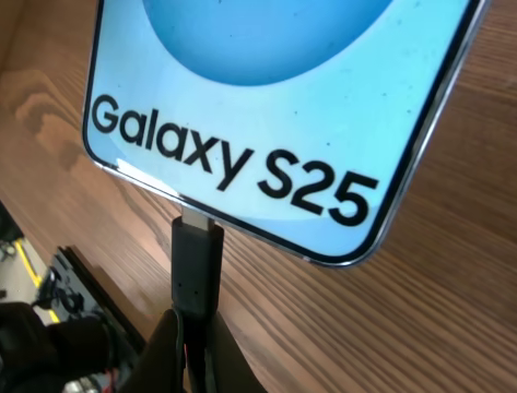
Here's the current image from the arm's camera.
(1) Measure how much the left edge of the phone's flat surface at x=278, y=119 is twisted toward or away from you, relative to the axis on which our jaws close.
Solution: 30 degrees away
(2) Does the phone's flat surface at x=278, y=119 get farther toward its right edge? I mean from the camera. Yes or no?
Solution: no
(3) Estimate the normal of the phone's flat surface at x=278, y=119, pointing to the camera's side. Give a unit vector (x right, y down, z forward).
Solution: (-0.34, 0.12, -0.93)
